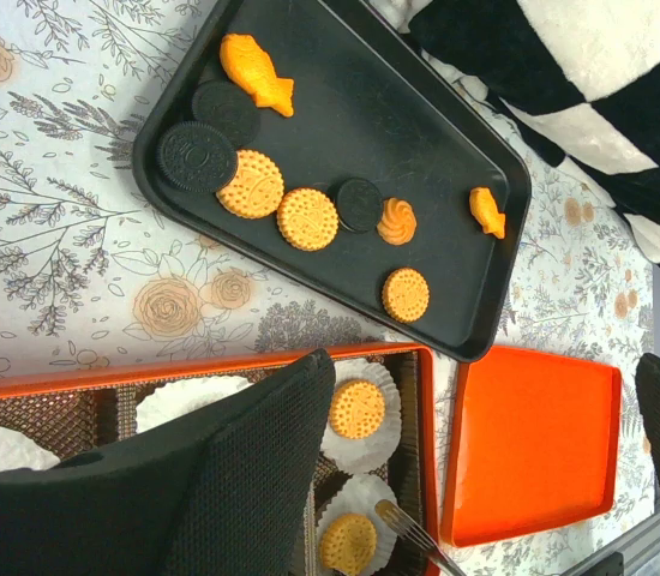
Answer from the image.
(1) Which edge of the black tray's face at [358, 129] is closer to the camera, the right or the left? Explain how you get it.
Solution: Normal (right, down, forward): [0.51, -0.03, -0.86]
Result: Left
